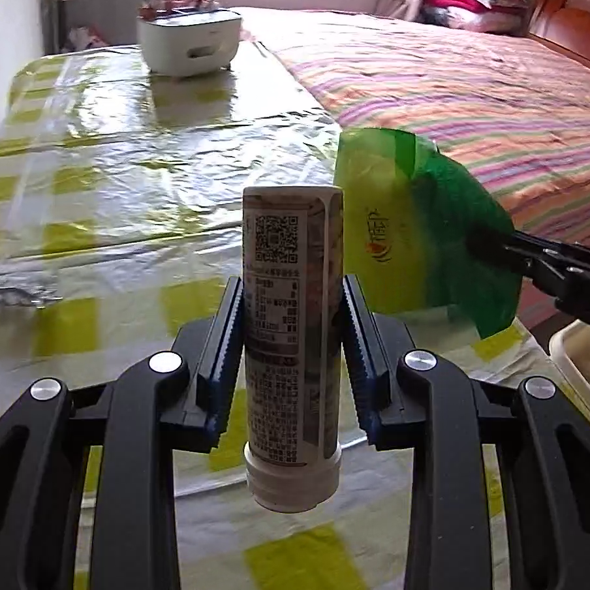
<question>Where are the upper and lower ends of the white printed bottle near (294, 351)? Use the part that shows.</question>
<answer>(291, 186) and (296, 512)</answer>
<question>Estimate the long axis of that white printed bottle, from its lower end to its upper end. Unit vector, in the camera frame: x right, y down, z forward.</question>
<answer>(-0.02, -0.99, -0.11)</answer>
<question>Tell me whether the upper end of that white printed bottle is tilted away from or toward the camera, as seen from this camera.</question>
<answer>toward</answer>
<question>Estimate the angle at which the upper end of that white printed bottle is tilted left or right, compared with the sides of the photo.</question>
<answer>1° left</answer>
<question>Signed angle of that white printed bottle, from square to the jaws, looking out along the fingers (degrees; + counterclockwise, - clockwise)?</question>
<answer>1</answer>
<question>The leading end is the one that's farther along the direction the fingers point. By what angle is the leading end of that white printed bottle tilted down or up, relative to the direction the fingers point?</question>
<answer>65° up</answer>
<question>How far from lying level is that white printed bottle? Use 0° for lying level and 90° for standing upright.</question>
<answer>47°</answer>
